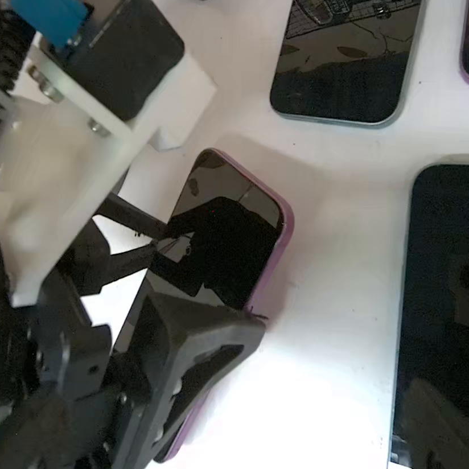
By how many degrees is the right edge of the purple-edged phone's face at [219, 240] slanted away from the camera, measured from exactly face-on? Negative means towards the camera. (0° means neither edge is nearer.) -42
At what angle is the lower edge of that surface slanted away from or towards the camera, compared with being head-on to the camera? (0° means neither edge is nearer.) 8° towards the camera.
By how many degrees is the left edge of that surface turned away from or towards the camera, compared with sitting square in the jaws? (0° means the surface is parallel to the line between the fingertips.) 40° away from the camera.
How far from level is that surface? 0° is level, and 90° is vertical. 9°.
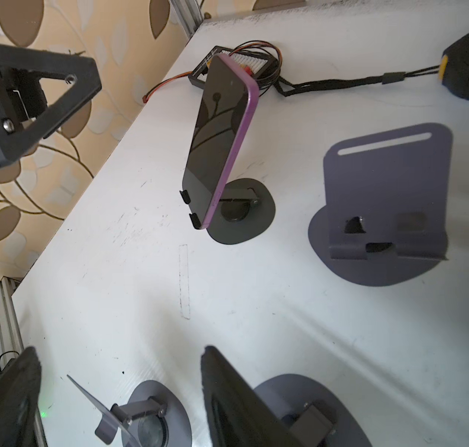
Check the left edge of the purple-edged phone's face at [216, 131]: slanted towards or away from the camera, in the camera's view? Away from the camera.
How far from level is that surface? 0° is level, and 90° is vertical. 49°.
